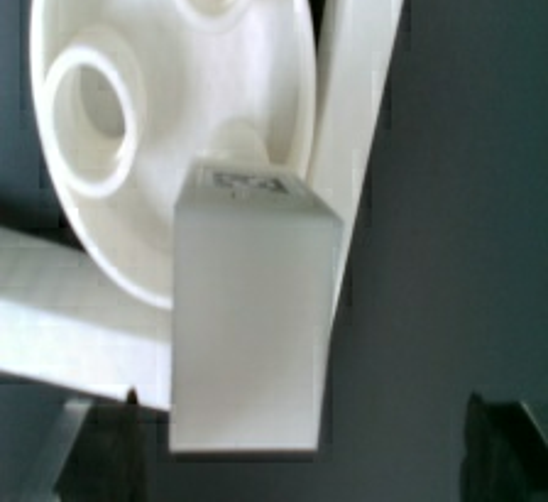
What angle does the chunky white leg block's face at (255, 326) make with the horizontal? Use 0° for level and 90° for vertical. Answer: 4 degrees
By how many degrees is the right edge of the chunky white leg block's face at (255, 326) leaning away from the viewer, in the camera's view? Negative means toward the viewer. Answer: 3
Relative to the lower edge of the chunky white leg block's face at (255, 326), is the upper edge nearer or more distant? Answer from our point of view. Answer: Nearer
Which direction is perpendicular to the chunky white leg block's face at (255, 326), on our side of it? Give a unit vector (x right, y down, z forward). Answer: (0.09, 0.42, -0.90)
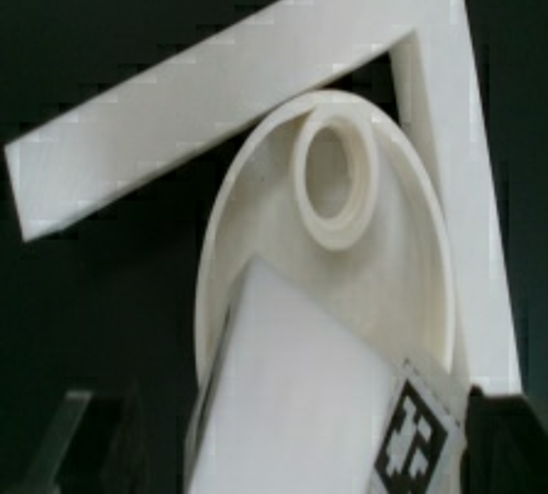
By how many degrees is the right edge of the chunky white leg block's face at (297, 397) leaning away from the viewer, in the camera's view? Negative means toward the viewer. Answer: 7
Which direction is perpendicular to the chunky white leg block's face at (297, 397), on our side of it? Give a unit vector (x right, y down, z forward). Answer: (0.05, 0.12, -0.99)
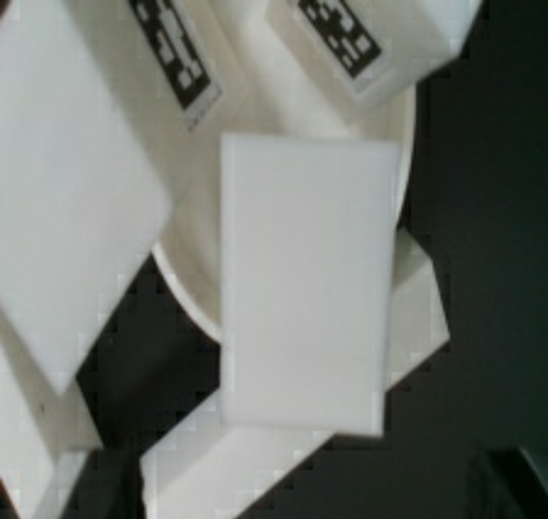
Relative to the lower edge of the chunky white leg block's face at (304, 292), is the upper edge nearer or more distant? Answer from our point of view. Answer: Nearer
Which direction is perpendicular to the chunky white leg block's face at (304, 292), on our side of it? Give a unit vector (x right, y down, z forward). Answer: (0.01, 0.24, -0.97)
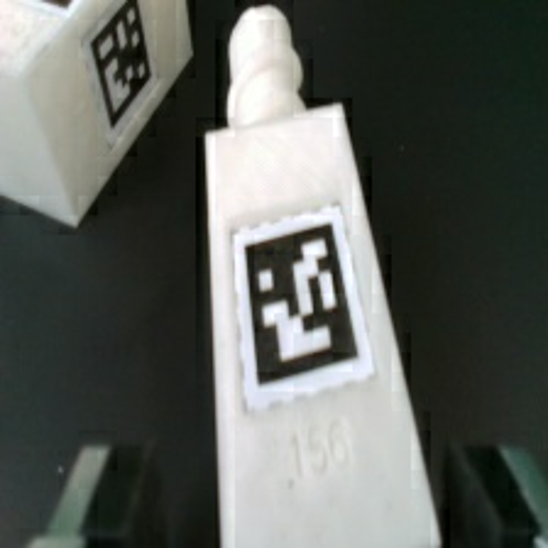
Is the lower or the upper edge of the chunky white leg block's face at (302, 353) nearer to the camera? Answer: Lower
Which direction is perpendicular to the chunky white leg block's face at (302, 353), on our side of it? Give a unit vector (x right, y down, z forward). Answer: (-0.03, -0.61, -0.79)
